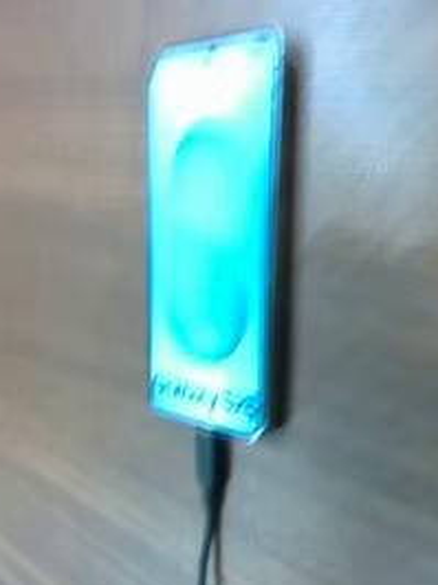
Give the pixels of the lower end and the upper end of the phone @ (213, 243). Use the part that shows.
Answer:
(213, 440) and (215, 24)
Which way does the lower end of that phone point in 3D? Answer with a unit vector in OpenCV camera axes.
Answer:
(-0.01, 1.00, 0.05)
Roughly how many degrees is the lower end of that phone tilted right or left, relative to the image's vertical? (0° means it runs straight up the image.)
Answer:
0 deg
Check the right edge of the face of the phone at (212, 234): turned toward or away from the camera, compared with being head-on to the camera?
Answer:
toward
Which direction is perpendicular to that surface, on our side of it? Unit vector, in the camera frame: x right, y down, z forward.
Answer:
(-0.72, 0.03, -0.69)
